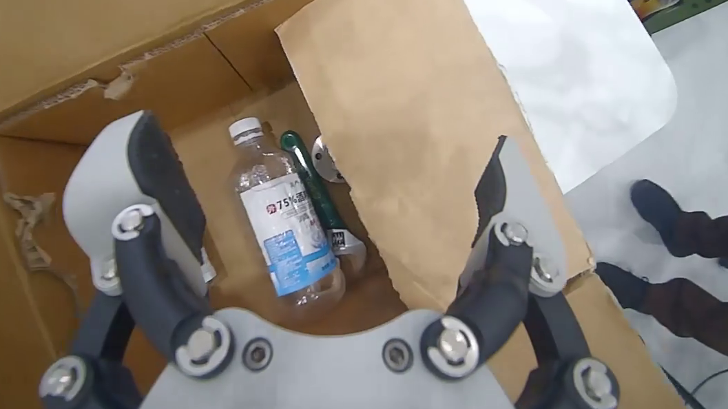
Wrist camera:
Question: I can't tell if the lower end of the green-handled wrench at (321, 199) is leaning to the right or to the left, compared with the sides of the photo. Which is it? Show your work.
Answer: Ends: lower (358, 273); upper (286, 131)
Result: right

